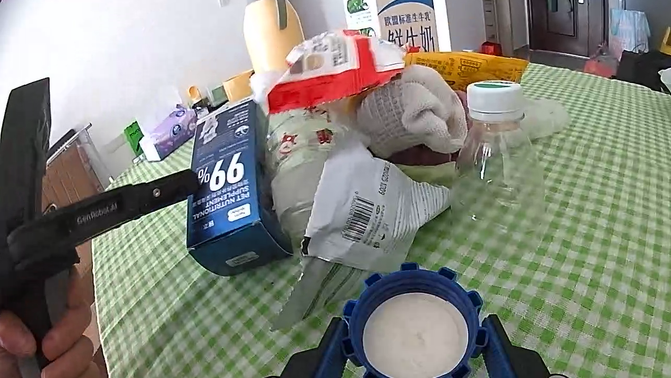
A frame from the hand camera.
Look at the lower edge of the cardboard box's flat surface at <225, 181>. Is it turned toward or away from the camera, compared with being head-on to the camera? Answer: toward the camera
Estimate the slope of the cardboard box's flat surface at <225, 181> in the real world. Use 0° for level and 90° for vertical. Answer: 24 deg
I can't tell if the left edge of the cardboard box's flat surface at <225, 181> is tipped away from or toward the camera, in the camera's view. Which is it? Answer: away from the camera
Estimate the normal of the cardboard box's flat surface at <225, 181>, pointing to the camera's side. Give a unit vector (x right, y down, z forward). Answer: (-0.27, -0.53, -0.80)
